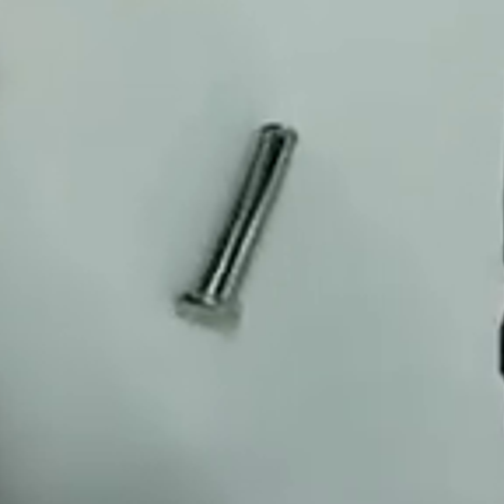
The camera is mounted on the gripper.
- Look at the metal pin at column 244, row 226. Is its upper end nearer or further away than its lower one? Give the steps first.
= Ends: upper column 282, row 125; lower column 203, row 324
Axis, lower to upper (right, down, forward): x=0.31, y=-0.90, z=0.29
Result: further away
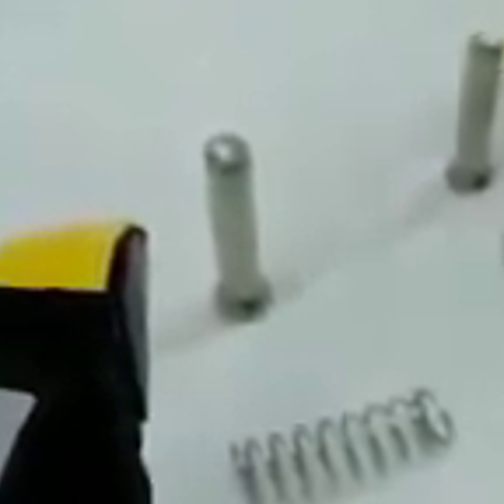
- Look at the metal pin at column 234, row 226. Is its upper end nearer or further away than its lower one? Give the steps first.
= Ends: upper column 224, row 134; lower column 246, row 316
Axis, lower to upper (right, down, forward): x=-0.06, y=-0.69, z=-0.72
Result: nearer
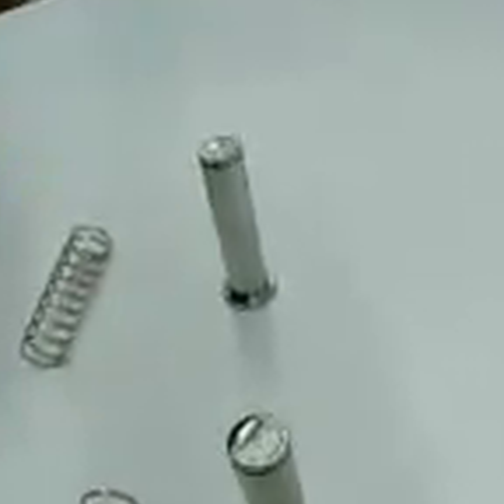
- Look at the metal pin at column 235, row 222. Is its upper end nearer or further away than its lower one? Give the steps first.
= Ends: upper column 218, row 136; lower column 252, row 308
Axis, lower to upper (right, down, forward): x=-0.14, y=-0.72, z=-0.68
Result: nearer
